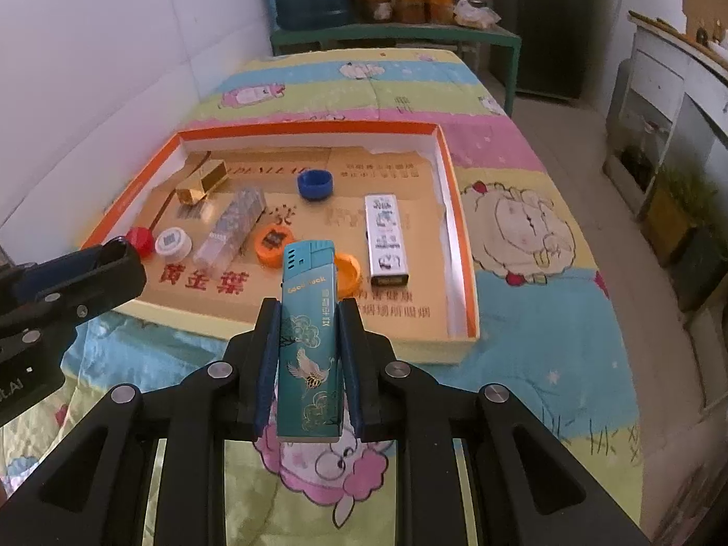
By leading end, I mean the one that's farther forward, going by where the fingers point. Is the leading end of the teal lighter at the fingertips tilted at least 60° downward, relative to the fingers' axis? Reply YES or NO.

NO

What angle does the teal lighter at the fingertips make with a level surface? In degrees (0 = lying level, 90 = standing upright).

12°

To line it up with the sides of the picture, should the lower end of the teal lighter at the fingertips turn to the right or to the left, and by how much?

turn it to the right by 1°

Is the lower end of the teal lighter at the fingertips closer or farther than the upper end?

closer

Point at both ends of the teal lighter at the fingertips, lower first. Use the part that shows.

306,443 and 310,240

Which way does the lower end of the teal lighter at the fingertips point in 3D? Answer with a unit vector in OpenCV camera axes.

(0.07, 0.90, -0.43)

